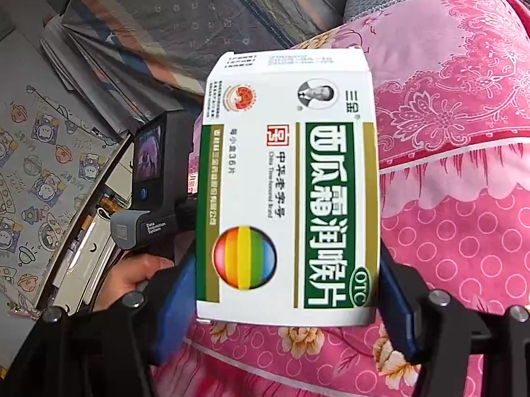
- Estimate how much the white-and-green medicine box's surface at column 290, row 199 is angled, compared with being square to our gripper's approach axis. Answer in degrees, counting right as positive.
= -5
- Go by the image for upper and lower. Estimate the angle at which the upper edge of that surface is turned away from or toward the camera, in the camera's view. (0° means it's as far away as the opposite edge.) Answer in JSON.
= {"direction": "away", "degrees": 5}
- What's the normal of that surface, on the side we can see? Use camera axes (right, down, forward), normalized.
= (-0.15, -0.10, -0.98)
